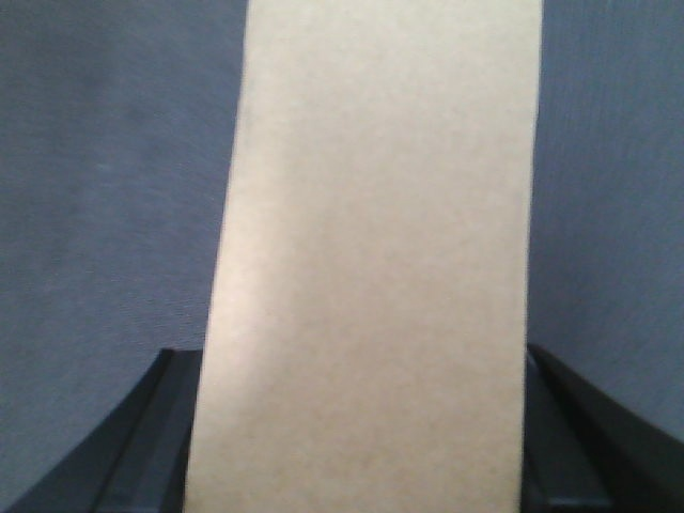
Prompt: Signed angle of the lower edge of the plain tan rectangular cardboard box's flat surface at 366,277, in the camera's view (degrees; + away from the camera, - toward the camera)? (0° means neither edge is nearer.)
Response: -1

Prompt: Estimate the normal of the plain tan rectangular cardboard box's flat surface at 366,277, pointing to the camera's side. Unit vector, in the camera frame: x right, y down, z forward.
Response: [-0.02, -0.06, -1.00]

